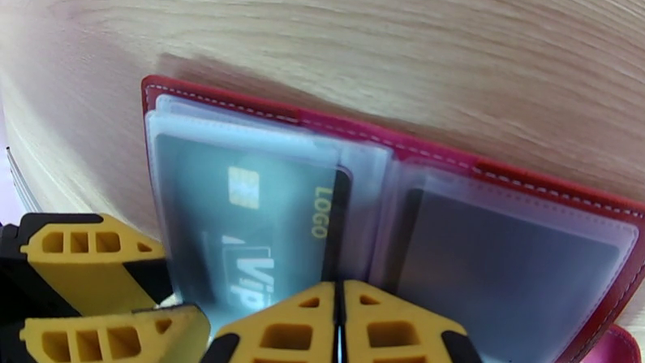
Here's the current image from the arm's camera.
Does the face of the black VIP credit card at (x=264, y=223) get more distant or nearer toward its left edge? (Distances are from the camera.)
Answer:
more distant
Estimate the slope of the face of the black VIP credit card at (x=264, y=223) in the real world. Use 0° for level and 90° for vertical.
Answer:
9°
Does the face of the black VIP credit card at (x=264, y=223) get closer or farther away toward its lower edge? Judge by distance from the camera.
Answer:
farther away
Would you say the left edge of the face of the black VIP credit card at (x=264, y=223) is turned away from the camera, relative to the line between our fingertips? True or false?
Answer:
true
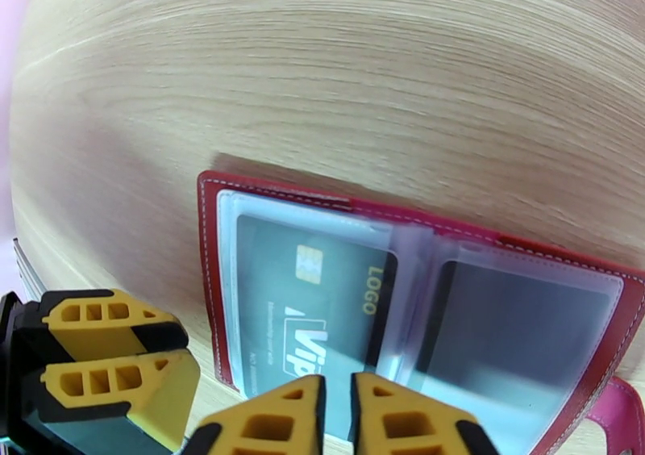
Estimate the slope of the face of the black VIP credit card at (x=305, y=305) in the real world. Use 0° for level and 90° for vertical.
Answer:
1°
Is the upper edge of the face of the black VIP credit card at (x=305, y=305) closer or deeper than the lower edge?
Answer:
closer
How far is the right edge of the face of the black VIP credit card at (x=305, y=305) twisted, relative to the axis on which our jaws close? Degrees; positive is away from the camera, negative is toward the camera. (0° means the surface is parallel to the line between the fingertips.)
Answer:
-25
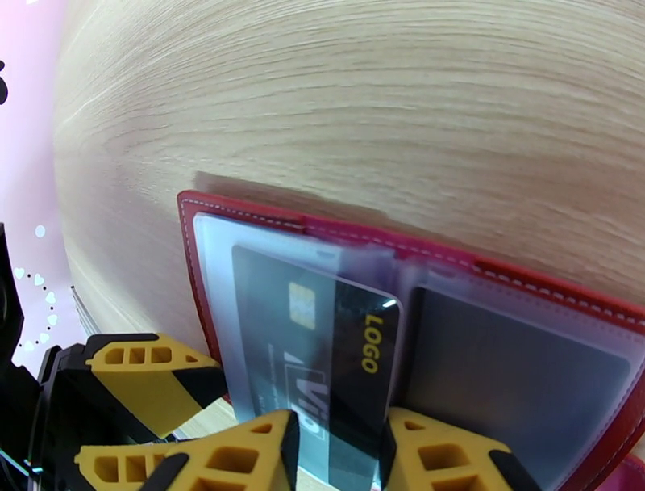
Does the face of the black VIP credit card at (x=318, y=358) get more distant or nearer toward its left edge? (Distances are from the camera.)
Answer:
more distant
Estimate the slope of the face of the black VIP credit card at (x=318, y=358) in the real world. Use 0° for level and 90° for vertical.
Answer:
1°
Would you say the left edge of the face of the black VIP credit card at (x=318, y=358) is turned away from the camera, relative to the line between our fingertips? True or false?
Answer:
true
